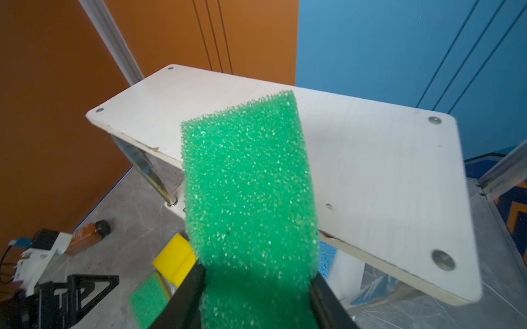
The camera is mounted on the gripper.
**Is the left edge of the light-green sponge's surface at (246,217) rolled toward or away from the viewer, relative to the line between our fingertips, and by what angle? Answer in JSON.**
{"direction": "away", "degrees": 8}

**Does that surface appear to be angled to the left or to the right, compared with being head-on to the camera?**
Left

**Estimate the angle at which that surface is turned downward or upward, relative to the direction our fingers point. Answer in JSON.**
{"direction": "up", "degrees": 40}

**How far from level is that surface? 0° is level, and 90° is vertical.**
29 degrees

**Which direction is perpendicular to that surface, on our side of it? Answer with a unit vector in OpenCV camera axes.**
[-0.10, -0.21, -0.97]

